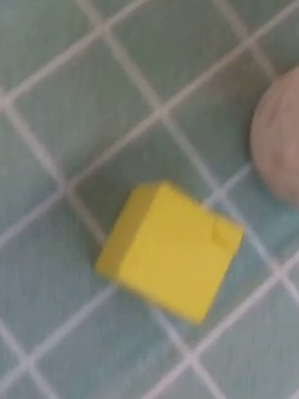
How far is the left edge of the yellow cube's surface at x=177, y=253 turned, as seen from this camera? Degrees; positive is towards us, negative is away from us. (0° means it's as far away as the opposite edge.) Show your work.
Normal (right, down, forward): (0.28, 0.00, -0.96)
Result: 18
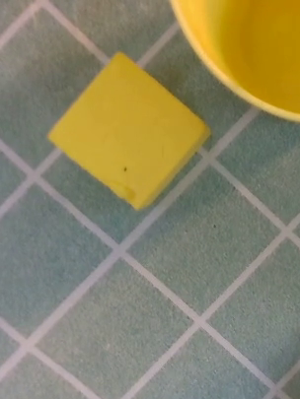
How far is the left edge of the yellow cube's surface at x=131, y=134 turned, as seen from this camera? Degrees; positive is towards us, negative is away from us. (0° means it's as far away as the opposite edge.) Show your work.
Normal (right, down, forward): (-0.16, -0.01, -0.99)
Result: -11
